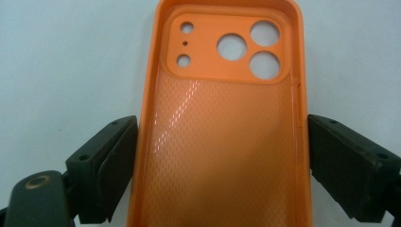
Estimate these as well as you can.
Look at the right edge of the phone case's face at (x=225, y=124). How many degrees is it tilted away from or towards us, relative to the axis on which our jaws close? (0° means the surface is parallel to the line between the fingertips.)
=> 1° towards
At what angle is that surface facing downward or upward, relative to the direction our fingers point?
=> 30° up
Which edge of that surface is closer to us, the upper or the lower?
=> lower
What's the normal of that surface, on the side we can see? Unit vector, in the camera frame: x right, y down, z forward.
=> (-0.01, -0.22, -0.98)
